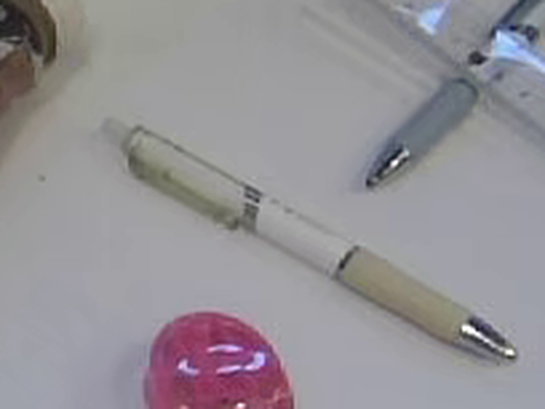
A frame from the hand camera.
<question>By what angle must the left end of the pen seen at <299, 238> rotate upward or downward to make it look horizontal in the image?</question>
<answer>turn it down by 29°</answer>
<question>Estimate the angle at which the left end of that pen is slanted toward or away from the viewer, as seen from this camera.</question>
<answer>away by 15°</answer>
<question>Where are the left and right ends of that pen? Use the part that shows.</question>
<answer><102, 129> and <516, 357></answer>
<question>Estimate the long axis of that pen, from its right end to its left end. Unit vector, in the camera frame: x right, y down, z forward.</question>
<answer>x=-0.83, y=-0.49, z=0.28</answer>
